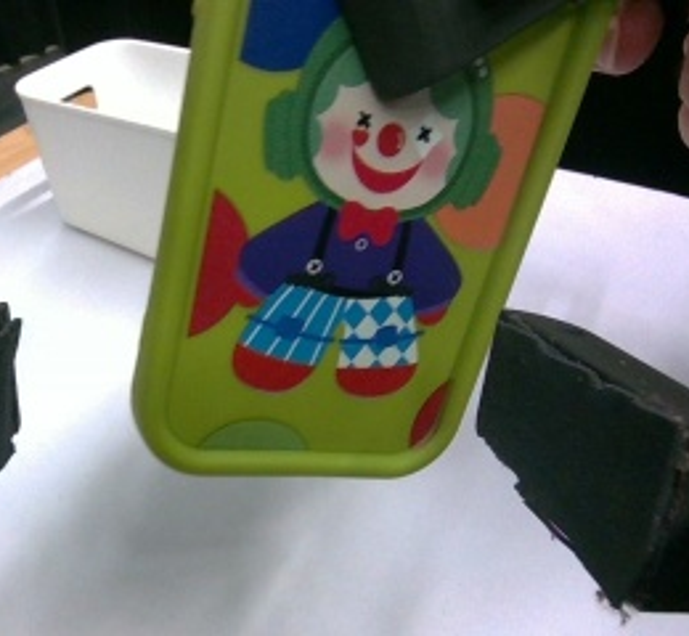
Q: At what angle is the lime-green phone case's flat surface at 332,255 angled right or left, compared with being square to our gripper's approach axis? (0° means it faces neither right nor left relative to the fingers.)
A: 13 deg right
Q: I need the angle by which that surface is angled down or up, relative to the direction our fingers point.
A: 4 deg down
